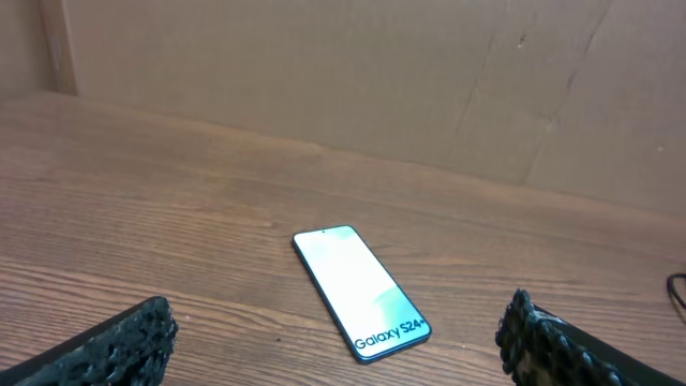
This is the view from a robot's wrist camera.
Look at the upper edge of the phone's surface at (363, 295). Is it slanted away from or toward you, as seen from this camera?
away from me

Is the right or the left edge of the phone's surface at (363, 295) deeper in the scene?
the right edge

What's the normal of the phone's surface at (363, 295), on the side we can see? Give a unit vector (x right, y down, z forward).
[0.16, -0.85, -0.51]

